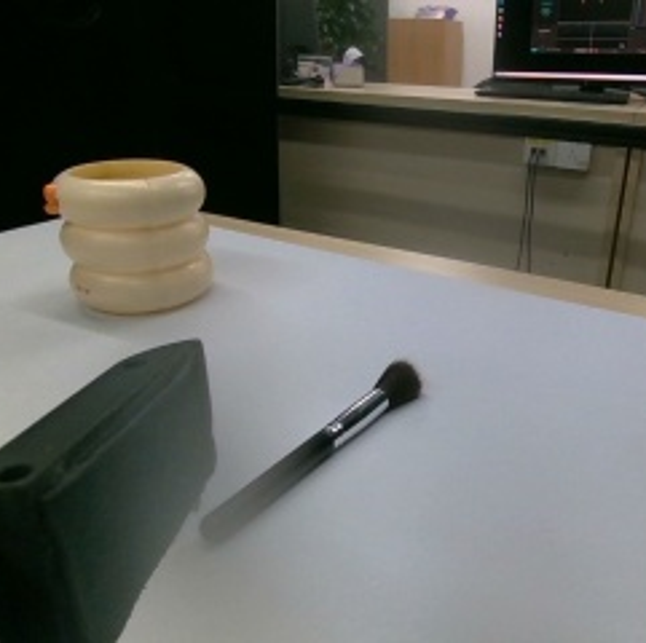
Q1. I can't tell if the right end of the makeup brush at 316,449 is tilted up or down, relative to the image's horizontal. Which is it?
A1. up

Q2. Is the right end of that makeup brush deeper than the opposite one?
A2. yes

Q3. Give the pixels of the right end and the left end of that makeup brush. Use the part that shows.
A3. 417,372 and 203,535

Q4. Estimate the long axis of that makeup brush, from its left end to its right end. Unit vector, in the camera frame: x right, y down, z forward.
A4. (0.66, -0.36, 0.66)

